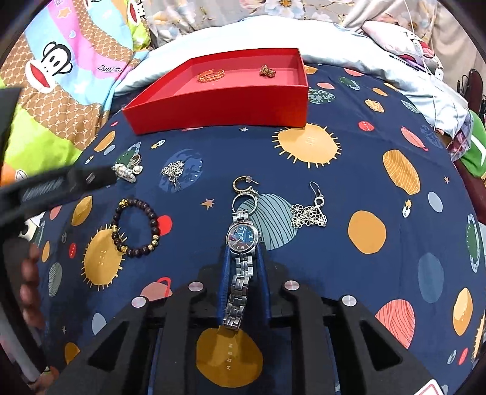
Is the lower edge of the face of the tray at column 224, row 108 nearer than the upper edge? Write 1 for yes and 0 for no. 0
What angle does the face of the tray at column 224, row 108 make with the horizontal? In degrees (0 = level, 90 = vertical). 90 deg
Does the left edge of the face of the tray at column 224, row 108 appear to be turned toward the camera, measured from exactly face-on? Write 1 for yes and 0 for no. 0
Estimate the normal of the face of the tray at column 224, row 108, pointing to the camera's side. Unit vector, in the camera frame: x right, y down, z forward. x=-0.20, y=0.83, z=-0.52
